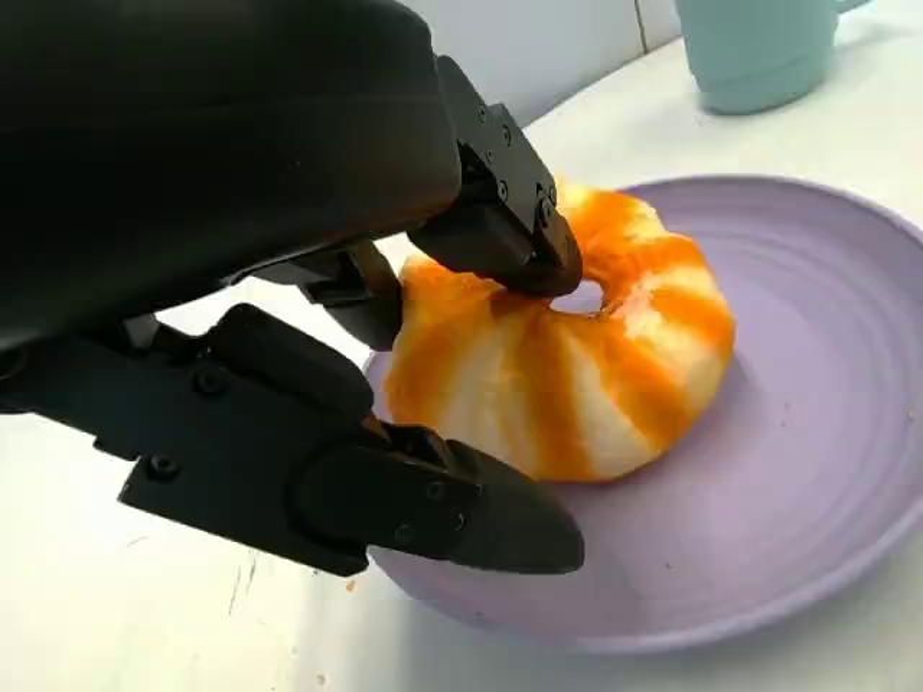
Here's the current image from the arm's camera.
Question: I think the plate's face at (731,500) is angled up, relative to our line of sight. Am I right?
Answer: Yep.

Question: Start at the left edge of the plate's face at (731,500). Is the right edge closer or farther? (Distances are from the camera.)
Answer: Closer.

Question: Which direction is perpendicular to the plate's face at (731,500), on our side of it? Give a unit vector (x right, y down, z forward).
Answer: [-0.44, -0.72, -0.54]

